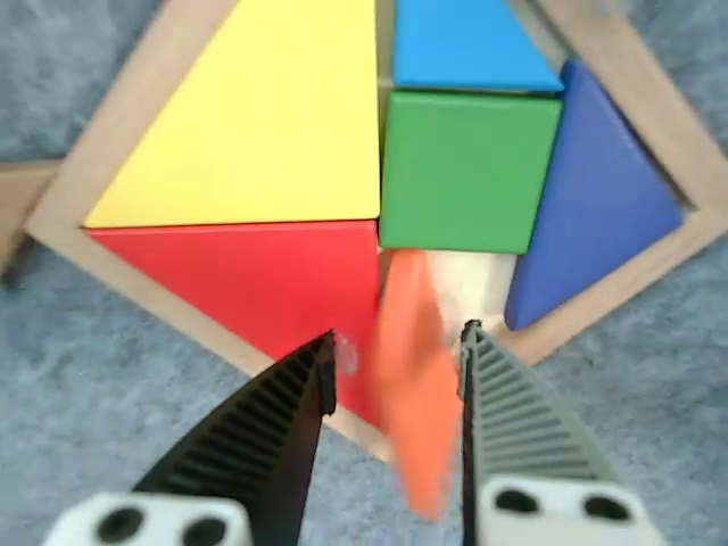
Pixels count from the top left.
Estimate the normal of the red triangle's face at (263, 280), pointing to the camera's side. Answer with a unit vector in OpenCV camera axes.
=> [-0.01, 0.53, -0.85]
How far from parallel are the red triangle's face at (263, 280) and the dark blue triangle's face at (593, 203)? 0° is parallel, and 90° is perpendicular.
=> 3°
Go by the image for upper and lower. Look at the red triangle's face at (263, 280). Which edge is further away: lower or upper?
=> lower
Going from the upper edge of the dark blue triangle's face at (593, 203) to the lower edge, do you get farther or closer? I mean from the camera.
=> farther
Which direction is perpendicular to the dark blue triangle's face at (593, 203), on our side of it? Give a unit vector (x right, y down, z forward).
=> [0.03, 0.51, -0.86]
